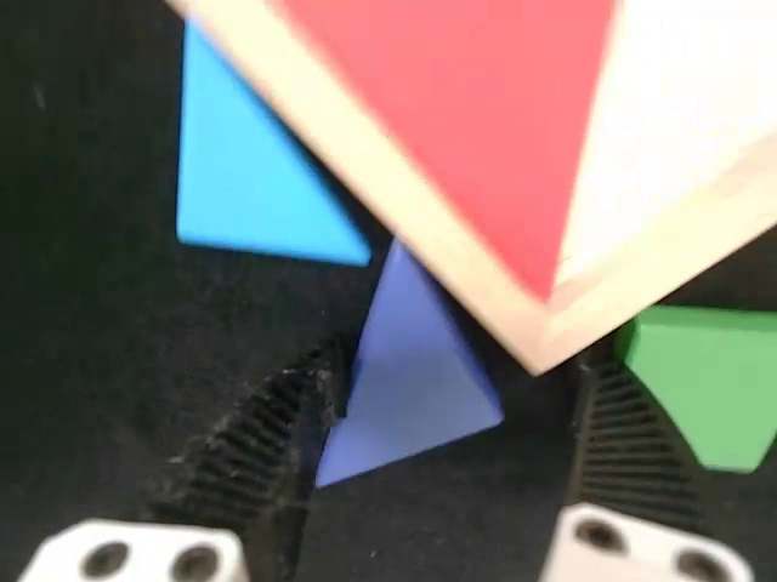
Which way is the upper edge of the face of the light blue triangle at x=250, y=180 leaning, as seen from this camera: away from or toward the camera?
Toward

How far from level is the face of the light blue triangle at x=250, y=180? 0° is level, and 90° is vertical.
6 deg

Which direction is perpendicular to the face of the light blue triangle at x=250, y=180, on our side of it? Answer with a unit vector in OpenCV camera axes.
[-0.02, 0.41, -0.91]

